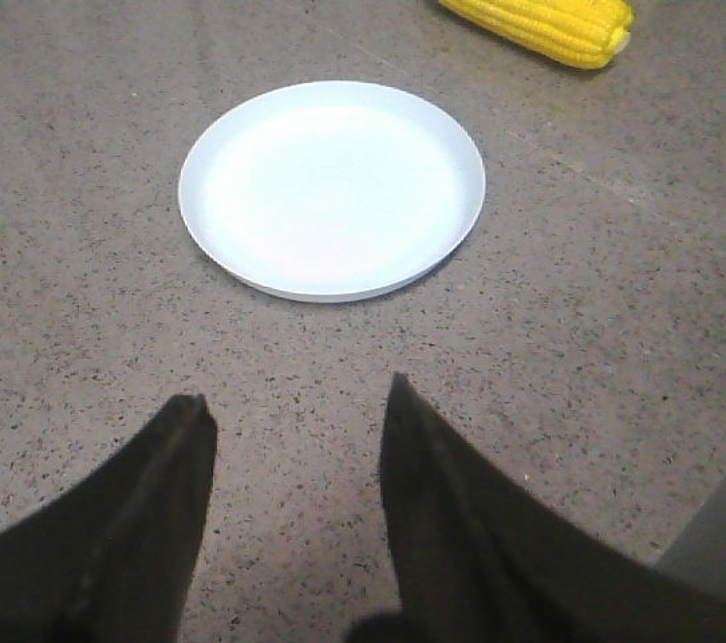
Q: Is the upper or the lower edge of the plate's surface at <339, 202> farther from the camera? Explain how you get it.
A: Normal (right, down, forward): [0.01, -0.57, -0.82]
Result: The upper edge
